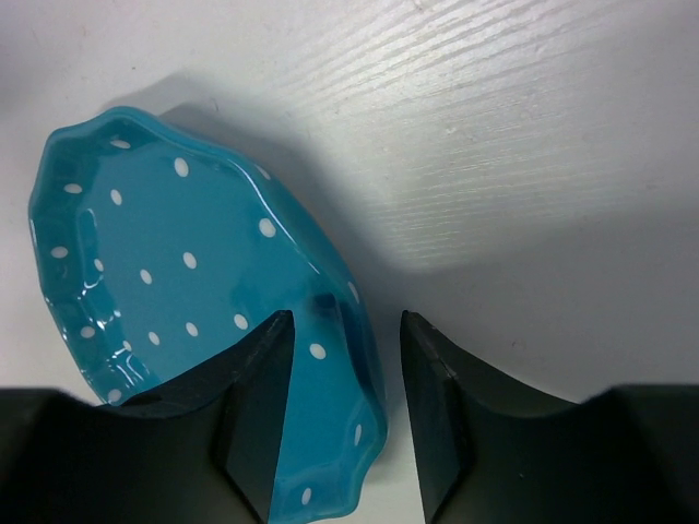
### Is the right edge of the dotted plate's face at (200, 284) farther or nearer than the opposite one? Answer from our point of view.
Nearer

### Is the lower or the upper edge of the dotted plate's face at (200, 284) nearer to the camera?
Upper

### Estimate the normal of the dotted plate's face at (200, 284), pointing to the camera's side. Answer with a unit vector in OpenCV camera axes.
x=-0.48, y=0.38, z=-0.79

